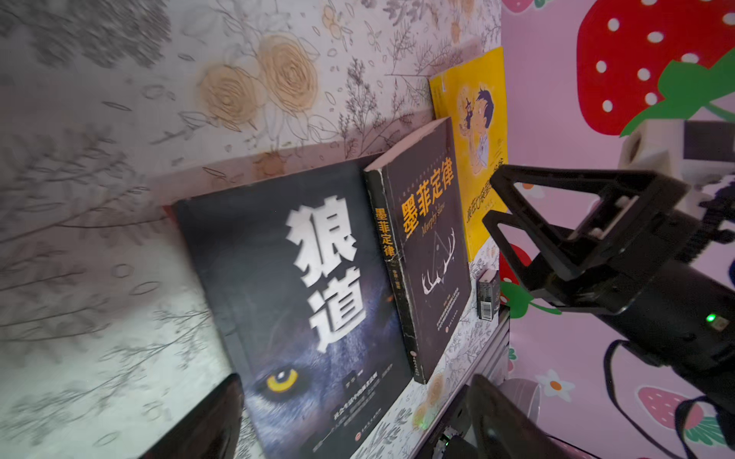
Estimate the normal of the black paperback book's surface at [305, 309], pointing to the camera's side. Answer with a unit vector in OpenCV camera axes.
(0.71, 0.09, -0.70)
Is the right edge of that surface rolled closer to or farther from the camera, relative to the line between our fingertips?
farther
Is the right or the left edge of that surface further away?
right
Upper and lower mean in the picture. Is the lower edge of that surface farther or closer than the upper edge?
farther
